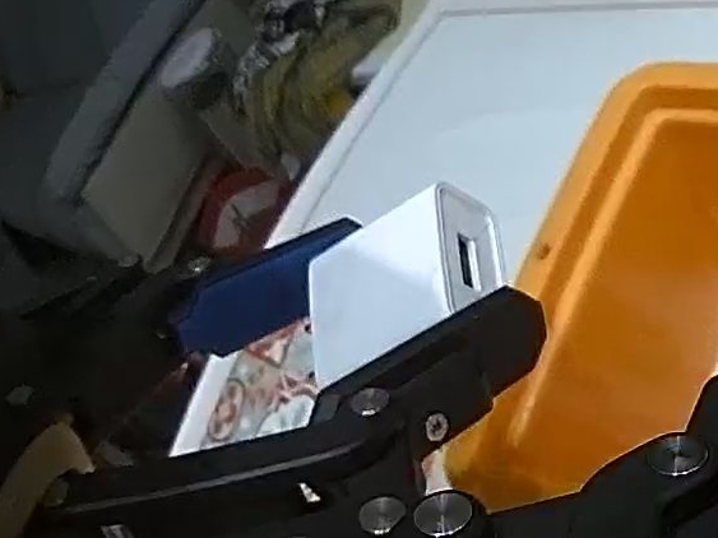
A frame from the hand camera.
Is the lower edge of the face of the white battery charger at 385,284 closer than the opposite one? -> Yes
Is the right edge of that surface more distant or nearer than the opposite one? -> Nearer
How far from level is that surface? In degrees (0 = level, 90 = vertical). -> 15 deg
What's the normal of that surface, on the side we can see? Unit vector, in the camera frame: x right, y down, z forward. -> [-0.74, -0.29, -0.61]
